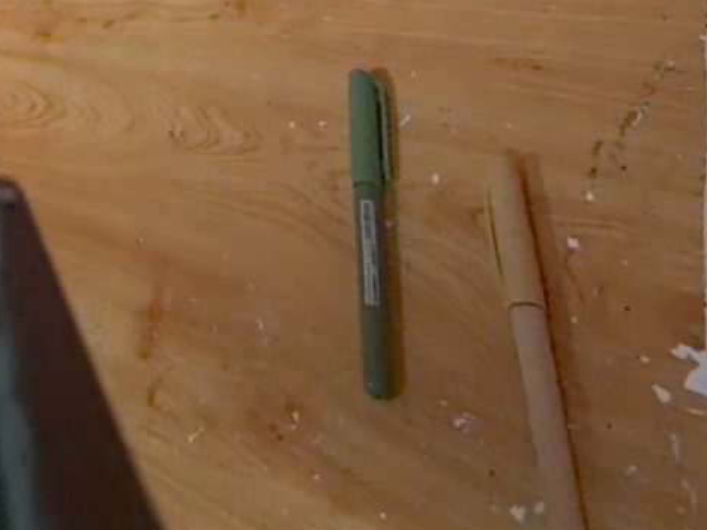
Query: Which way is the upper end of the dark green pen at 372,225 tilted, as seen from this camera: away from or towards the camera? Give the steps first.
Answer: Ends: upper 367,70; lower 379,399
Axis, lower to upper (right, down, forward): x=0.07, y=-0.88, z=0.47
Result: away from the camera
